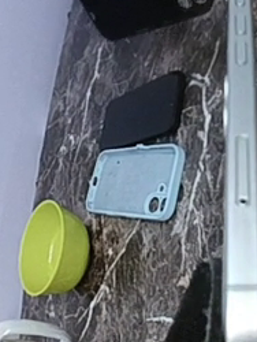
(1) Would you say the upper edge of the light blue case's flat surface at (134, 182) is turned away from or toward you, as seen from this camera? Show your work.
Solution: Normal (right, down, forward): x=-0.80, y=-0.27, z=-0.53
Result: Away from me
